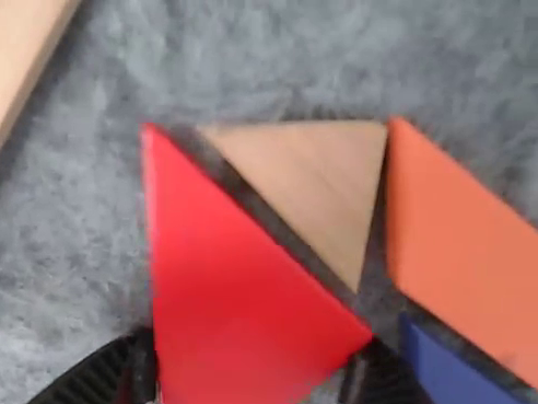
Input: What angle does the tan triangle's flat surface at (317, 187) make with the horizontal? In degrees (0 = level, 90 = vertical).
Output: 1 degree.
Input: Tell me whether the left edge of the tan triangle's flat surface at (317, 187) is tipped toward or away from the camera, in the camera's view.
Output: Toward.
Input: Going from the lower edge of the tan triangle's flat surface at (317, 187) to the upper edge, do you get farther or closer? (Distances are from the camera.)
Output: Closer.
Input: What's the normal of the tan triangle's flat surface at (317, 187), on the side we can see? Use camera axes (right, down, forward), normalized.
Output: x=0.12, y=0.28, z=-0.95
